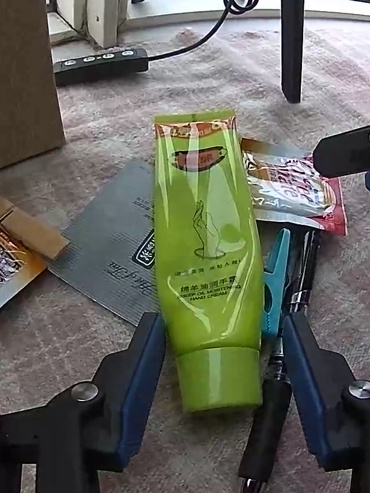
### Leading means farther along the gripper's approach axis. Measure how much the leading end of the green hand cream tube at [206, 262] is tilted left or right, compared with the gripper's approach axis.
8° left

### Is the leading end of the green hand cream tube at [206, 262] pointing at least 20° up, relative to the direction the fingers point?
Yes

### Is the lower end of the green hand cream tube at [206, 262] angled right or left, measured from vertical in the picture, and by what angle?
6° right

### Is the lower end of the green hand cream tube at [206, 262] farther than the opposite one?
No

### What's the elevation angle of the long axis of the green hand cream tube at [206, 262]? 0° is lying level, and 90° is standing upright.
5°

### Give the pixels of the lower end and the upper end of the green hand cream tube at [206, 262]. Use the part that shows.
[224, 411] and [192, 112]

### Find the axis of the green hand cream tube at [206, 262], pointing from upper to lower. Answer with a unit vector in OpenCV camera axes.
x=0.05, y=0.79, z=-0.61

